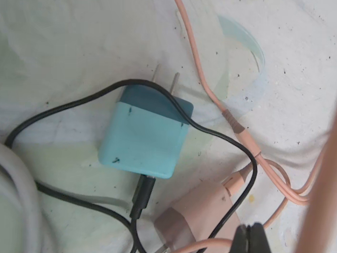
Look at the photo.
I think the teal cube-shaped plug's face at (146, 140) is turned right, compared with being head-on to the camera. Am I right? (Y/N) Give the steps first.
Normal (right, down, forward): x=0.23, y=0.12, z=-0.97
Result: Y

